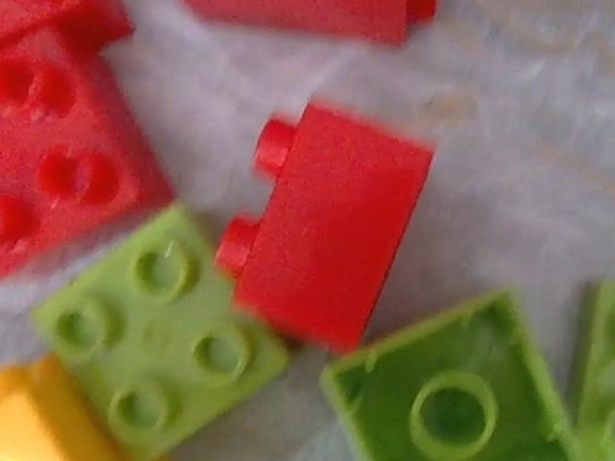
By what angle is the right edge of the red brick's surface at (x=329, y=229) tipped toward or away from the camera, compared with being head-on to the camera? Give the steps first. Normal (right, down, forward): x=-0.15, y=-0.04, z=-0.99
Result: toward the camera by 7 degrees
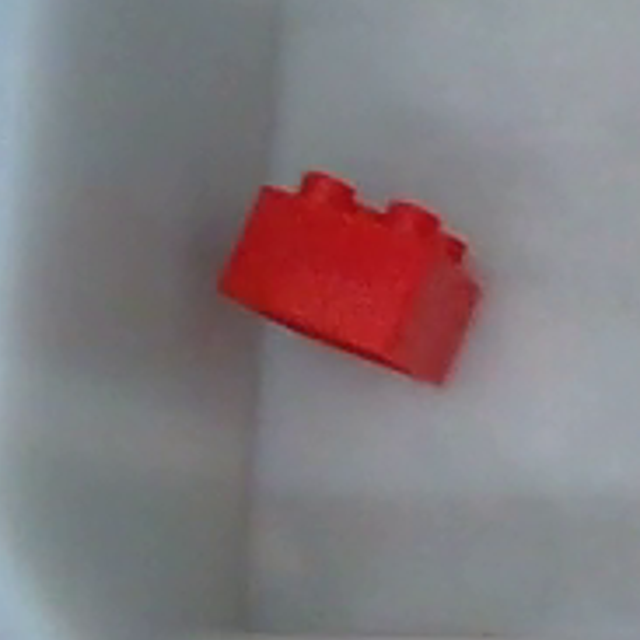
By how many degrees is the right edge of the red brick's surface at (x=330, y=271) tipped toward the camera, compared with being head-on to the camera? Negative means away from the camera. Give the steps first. Normal (right, down, forward): x=-0.34, y=-0.21, z=-0.91
Result: 20
